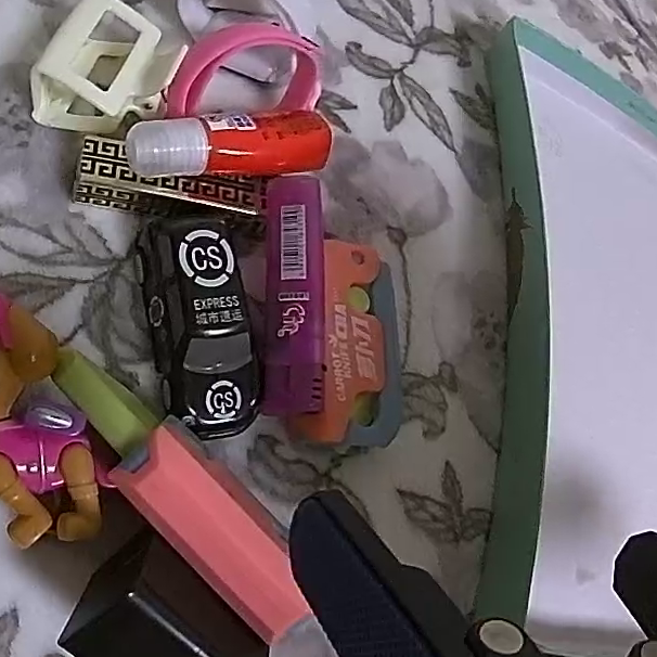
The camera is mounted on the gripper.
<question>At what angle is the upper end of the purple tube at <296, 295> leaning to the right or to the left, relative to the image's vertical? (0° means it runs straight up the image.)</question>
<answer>left by 1 deg</answer>
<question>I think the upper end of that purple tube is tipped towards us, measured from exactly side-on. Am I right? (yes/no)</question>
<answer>no</answer>
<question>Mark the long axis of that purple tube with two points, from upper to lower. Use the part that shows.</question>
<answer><291, 175> and <294, 415></answer>
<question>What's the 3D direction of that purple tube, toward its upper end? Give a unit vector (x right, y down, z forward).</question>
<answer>(-0.02, -0.96, 0.29)</answer>
